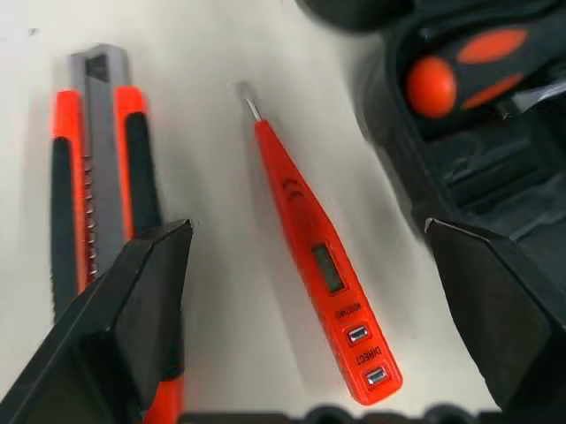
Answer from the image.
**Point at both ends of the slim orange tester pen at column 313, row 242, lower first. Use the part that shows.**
column 385, row 399 and column 247, row 98

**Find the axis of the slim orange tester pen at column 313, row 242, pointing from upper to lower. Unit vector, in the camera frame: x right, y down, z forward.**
(0.40, 0.89, -0.22)

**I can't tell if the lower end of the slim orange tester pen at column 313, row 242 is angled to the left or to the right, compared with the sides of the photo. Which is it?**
To the right.

